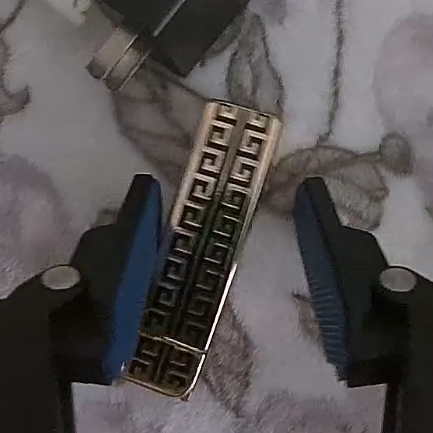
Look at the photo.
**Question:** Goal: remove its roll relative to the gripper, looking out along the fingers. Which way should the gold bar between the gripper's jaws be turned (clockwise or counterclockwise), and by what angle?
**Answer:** Turn it counterclockwise by 17 degrees

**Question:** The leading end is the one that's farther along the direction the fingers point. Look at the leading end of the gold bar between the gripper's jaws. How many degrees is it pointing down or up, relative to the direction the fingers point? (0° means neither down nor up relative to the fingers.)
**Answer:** Up by 57 degrees

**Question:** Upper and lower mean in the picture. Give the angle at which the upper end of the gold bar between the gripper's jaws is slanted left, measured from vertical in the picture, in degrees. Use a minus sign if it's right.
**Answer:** -15

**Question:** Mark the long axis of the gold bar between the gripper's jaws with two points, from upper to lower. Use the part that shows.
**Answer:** (240,106) and (161,393)

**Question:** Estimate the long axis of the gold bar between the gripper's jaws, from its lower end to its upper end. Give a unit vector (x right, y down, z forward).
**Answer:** (0.26, -0.97, -0.01)

